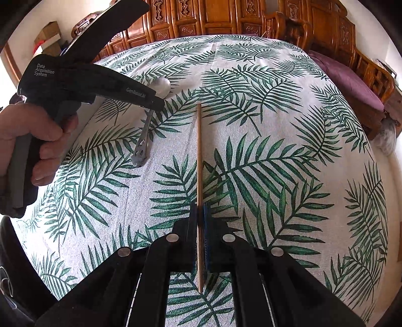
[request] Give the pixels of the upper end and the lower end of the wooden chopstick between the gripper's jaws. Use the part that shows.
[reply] <199, 103> and <201, 293>
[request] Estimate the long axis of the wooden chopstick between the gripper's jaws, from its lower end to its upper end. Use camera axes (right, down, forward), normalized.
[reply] (-0.01, -0.86, 0.51)
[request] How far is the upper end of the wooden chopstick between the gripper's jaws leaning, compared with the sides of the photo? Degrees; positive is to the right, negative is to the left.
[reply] -1
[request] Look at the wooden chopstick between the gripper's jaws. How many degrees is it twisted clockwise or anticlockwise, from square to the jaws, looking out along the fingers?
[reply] 1 degree anticlockwise
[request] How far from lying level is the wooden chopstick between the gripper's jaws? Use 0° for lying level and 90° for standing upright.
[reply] 0 degrees
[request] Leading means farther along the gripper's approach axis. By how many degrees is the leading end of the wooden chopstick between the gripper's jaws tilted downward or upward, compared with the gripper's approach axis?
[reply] 47 degrees upward
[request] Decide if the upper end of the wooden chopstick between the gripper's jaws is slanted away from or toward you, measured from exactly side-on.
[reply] away from me
